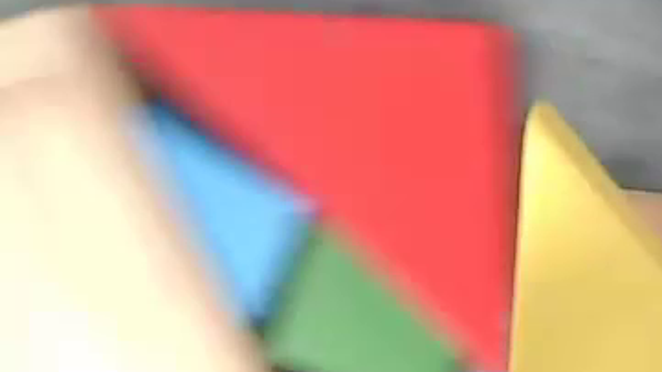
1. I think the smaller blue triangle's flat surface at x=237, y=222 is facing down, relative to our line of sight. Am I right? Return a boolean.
True
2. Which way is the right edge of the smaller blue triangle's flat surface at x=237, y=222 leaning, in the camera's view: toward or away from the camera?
Toward
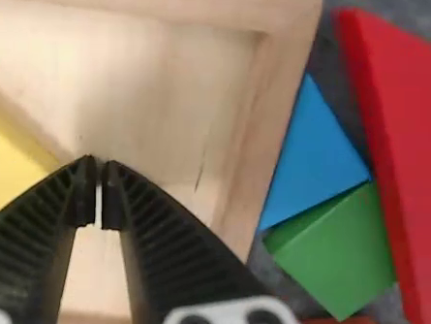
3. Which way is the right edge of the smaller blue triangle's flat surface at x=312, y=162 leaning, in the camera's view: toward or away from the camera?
Away
